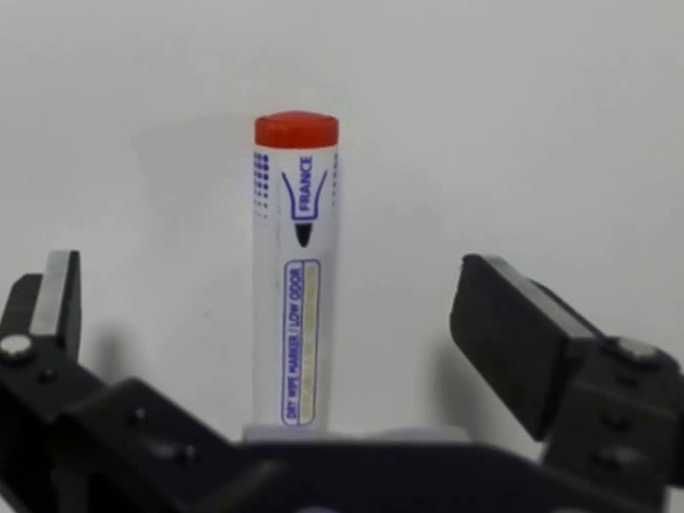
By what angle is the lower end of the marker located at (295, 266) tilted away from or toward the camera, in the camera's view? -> away from the camera by 27 deg
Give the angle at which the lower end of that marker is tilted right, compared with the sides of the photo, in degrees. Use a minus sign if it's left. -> -1
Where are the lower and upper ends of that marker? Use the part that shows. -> (292, 428) and (298, 111)
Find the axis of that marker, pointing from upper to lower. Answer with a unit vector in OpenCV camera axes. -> (-0.05, 0.91, 0.42)
